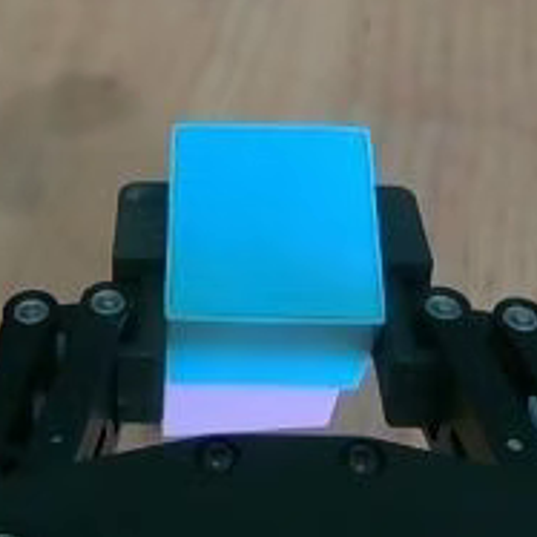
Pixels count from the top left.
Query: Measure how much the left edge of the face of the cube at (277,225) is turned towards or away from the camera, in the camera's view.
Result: towards by 4°
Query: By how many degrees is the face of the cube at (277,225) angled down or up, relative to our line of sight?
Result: up by 25°
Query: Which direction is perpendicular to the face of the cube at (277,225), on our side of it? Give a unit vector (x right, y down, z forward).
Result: x=0.06, y=-0.39, z=-0.92
